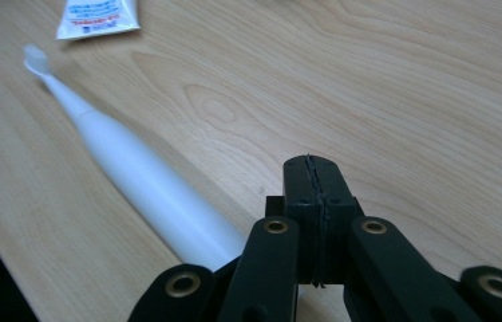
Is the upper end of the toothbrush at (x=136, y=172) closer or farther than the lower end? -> farther
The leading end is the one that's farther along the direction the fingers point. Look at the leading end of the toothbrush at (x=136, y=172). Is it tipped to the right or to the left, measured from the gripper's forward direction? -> left
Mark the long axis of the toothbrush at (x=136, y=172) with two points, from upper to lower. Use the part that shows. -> (x=21, y=48) and (x=225, y=268)
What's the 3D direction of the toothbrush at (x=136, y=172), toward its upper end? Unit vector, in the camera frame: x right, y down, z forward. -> x=-0.68, y=-0.54, z=0.49
